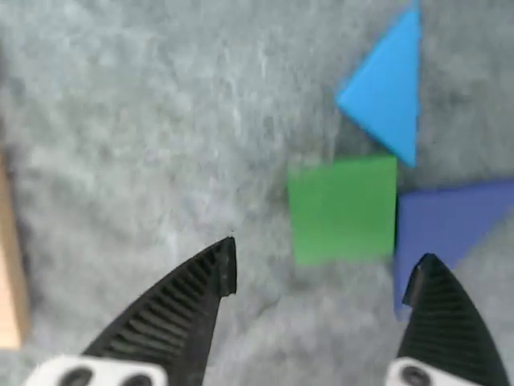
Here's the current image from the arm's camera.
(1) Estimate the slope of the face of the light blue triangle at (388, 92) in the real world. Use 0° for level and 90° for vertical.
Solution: 1 deg.
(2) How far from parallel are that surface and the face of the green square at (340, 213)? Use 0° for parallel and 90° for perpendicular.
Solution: 2 deg.
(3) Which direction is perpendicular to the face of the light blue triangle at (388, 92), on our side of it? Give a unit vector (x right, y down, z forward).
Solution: [0.01, 0.36, -0.93]
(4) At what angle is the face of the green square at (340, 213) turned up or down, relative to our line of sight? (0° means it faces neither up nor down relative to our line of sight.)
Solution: Down by 26 deg.
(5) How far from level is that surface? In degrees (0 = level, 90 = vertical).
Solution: 2 deg.
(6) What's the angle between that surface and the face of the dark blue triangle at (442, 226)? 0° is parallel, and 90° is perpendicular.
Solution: 2 deg.
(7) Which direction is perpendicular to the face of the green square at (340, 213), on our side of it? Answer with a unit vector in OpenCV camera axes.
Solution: [-0.01, 0.38, -0.93]
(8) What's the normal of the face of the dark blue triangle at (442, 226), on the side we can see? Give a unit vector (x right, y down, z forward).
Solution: [0.02, 0.37, -0.93]
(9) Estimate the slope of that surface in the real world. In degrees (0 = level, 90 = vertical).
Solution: 1 deg.
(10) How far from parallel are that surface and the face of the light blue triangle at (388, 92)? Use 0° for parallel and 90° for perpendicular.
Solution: 1 deg.
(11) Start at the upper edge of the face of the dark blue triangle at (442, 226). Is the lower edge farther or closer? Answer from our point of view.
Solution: Farther.
